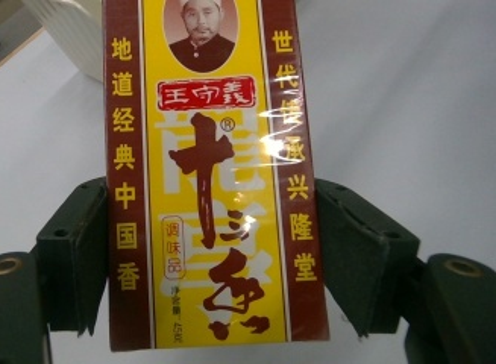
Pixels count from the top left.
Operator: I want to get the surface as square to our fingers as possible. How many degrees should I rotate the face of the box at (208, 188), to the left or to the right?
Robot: Turn it 2° right.
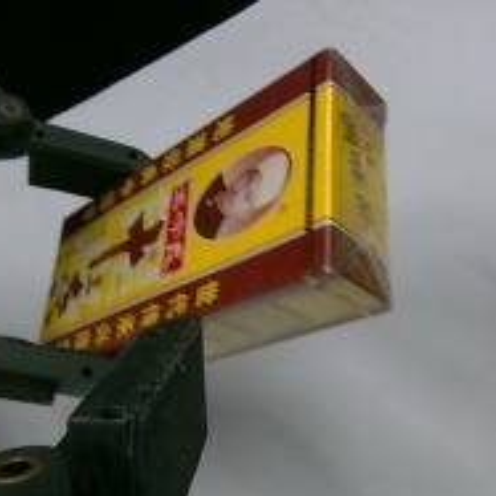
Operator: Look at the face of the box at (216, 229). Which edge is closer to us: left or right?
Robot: Right.
